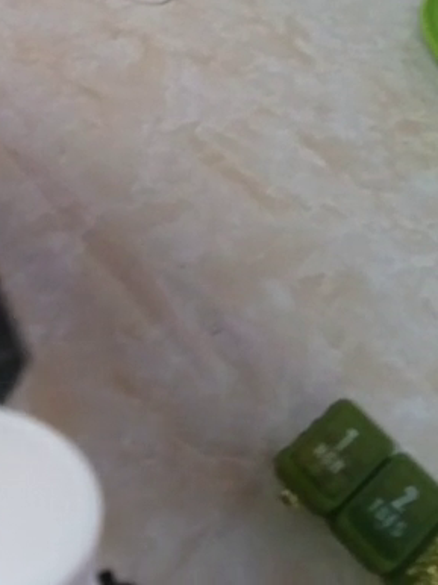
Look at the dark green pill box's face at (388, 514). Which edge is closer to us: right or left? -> The left edge.
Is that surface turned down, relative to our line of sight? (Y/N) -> N
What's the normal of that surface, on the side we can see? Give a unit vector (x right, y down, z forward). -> x=0.20, y=-0.55, z=-0.81
